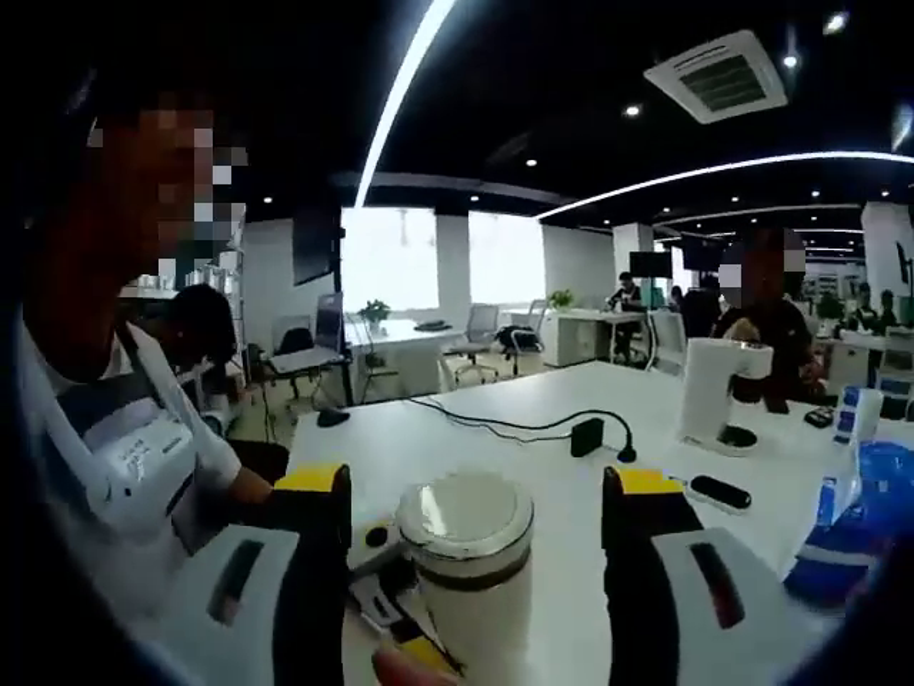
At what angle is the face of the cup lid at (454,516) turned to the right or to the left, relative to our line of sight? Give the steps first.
Normal (right, down, forward): (-0.11, -0.97, -0.20)
Result: 10° to the left

